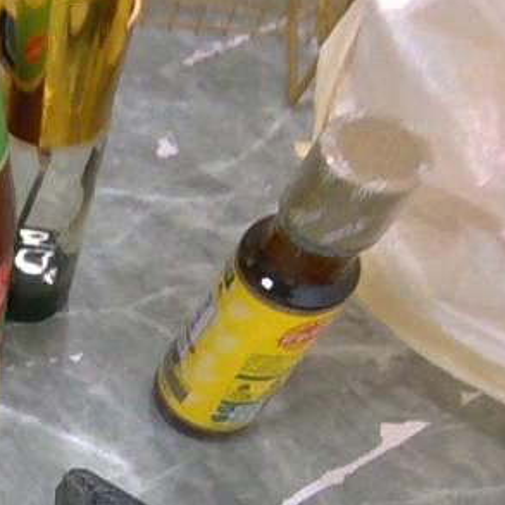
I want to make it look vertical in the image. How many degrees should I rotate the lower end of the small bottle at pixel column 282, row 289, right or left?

turn it 35 deg right

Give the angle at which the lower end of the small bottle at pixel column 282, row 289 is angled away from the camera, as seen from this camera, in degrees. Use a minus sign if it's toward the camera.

48

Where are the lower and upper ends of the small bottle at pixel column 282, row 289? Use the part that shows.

column 183, row 431 and column 397, row 122

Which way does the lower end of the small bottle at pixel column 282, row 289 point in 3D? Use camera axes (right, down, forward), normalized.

x=-0.33, y=0.64, z=0.70

